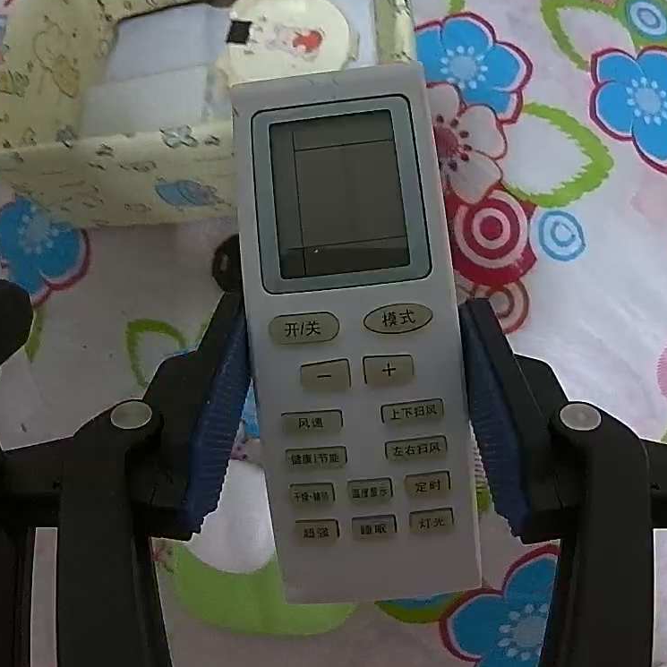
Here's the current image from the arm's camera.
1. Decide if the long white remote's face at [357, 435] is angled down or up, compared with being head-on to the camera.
down
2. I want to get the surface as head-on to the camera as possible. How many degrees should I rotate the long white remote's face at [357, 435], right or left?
turn it 4 degrees right
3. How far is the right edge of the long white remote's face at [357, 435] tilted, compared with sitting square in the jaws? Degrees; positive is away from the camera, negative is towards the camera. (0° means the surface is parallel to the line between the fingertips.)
-4
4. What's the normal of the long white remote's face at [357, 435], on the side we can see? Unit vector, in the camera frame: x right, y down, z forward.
x=-0.11, y=0.14, z=-0.98
